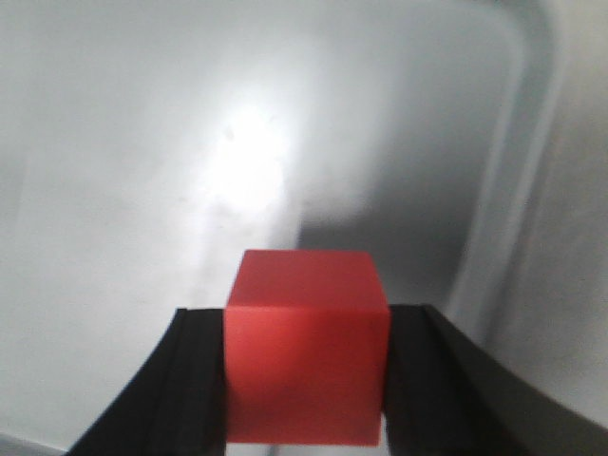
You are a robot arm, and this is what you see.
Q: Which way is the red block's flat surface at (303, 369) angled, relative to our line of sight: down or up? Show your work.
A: Normal (right, down, forward): (0.01, 0.28, -0.96)
Result: Down
